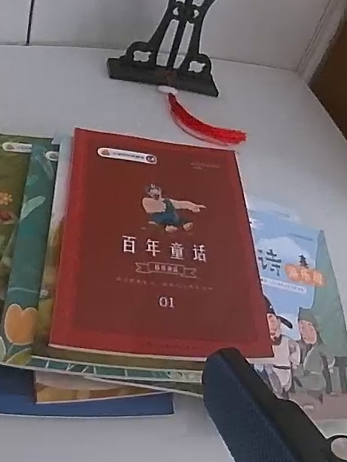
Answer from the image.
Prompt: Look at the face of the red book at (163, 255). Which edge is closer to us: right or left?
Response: the left edge

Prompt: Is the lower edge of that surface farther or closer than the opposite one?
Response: closer

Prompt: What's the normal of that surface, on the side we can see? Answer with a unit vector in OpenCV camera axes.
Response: [0.26, -0.60, -0.75]

